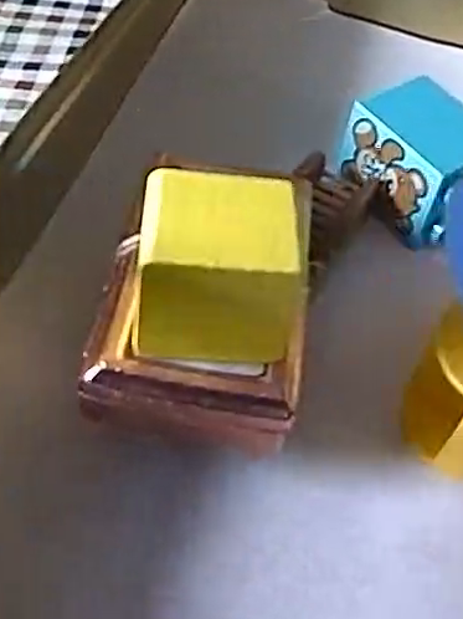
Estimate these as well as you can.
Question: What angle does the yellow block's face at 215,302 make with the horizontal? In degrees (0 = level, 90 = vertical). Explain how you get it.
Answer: Normal (right, down, forward): (-0.01, 0.75, -0.66)
Up: (0.14, -0.58, -0.80)
Result: 85°

